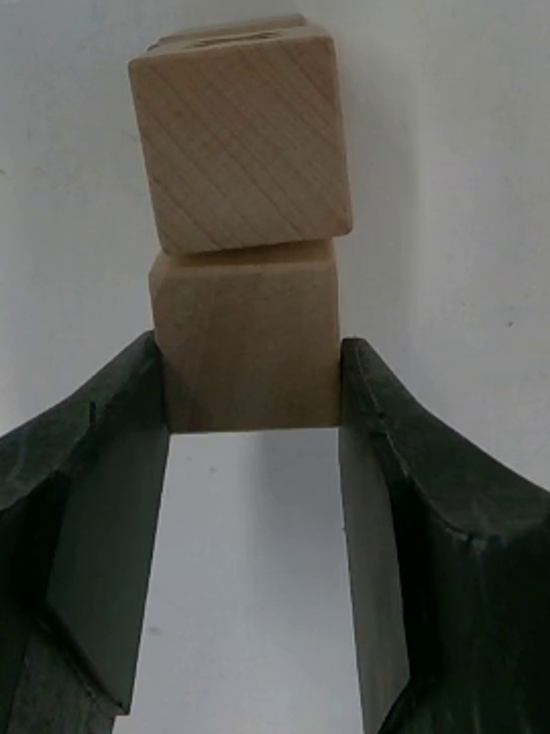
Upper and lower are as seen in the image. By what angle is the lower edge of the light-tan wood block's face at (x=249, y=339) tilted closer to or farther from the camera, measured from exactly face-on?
Farther by 28°.
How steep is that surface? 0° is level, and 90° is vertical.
4°.
